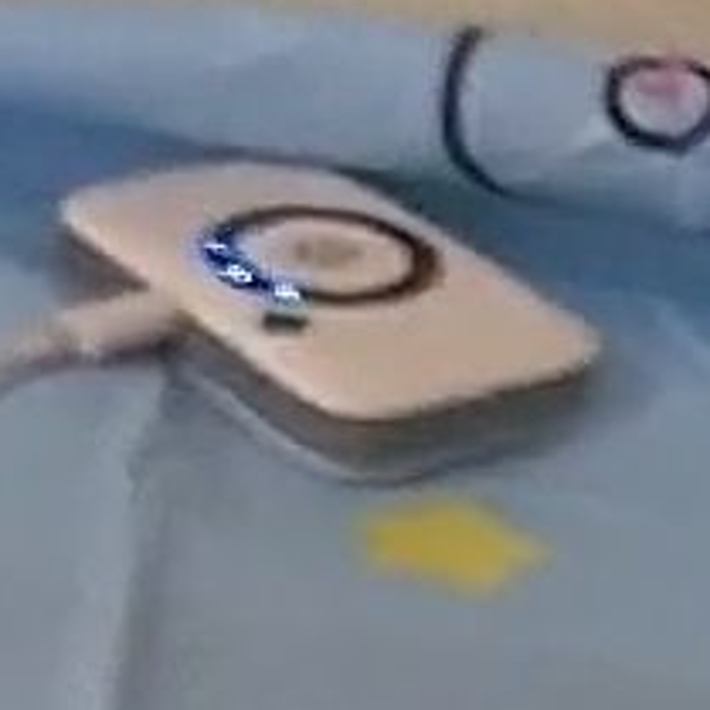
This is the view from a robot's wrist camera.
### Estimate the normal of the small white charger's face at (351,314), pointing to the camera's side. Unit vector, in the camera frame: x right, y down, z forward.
(0.15, -0.85, -0.51)

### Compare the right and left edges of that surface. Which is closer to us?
left

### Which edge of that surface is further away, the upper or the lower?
upper

